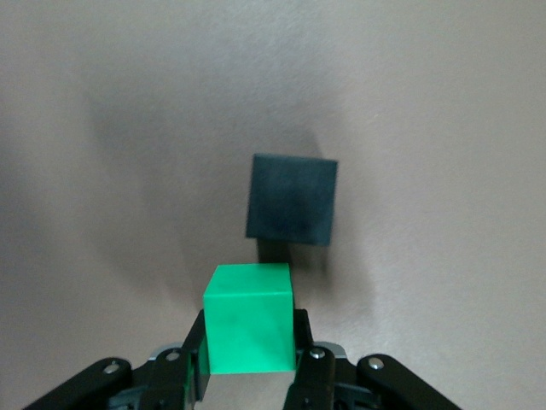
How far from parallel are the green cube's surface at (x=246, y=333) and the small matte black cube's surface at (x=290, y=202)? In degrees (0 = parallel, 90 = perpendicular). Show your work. Normal (right, down, forward): (0.00, 0.07, -1.00)
Other normal: (-0.09, 0.02, -1.00)
Result: 6 deg
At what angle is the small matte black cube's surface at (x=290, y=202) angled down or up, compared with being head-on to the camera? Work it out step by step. Normal (right, down, forward): (-0.09, 0.02, -1.00)
Result: 0 deg
